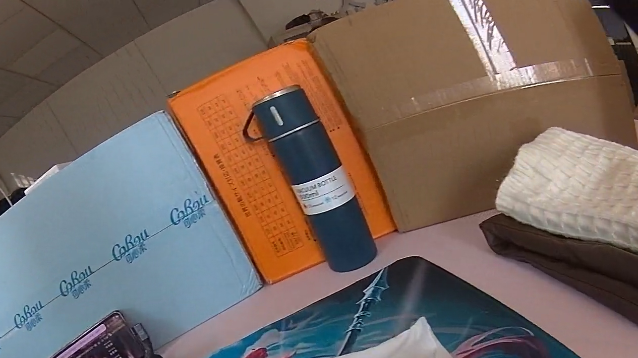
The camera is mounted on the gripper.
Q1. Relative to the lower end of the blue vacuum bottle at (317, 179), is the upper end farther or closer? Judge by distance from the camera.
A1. Closer

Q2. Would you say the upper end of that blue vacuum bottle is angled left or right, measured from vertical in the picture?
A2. Left

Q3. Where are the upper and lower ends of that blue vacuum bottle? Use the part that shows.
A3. (267, 95) and (360, 266)

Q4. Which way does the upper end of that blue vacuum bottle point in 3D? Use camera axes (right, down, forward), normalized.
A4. [-0.45, -0.88, -0.13]

